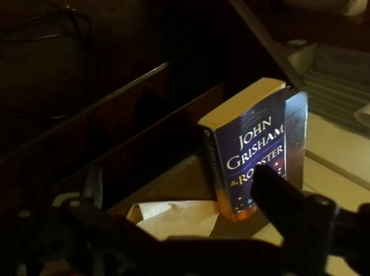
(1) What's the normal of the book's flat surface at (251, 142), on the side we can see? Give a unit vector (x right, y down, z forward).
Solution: (0.60, 0.43, -0.68)
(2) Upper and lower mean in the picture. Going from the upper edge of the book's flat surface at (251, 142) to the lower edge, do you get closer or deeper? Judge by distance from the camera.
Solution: Deeper.
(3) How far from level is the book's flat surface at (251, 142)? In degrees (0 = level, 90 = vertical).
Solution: 3°.
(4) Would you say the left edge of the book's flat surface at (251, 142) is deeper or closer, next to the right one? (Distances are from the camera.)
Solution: Closer.
